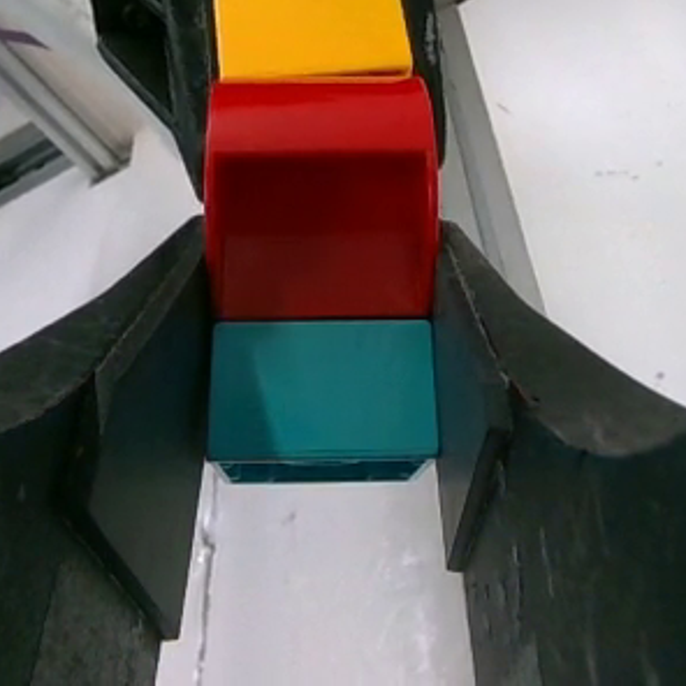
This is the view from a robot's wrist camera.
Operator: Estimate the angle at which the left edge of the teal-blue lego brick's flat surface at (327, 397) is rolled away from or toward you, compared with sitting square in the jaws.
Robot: Away from me by 2 degrees
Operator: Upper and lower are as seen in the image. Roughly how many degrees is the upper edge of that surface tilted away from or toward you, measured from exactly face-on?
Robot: Away from me by 6 degrees
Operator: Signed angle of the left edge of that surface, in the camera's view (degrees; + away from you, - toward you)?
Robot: 4
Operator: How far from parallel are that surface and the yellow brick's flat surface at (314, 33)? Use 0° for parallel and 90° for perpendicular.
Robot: 21 degrees
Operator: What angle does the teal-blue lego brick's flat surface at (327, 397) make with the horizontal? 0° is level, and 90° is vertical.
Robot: 39 degrees
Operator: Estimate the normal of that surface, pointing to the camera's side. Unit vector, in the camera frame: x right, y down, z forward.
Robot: (-0.06, -0.17, -0.98)
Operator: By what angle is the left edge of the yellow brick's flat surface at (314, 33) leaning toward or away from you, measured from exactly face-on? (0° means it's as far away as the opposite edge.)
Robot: Toward me by 3 degrees
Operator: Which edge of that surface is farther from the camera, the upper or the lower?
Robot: The upper edge
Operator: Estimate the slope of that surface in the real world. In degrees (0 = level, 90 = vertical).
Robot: 35 degrees
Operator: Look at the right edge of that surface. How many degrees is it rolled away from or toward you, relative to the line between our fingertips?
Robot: Away from me by 4 degrees
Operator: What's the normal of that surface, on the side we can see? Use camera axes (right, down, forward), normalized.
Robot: (0.05, -0.49, -0.87)
